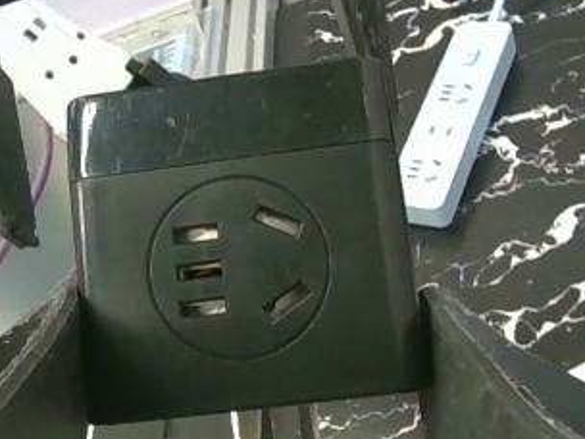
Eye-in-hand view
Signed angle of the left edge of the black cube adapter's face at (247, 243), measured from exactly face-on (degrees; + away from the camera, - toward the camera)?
6
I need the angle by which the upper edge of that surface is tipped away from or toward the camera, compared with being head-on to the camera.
away by 6 degrees
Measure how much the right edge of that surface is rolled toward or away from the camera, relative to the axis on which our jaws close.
toward by 4 degrees
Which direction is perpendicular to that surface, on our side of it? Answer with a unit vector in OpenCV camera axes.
x=-0.04, y=-0.13, z=-0.99
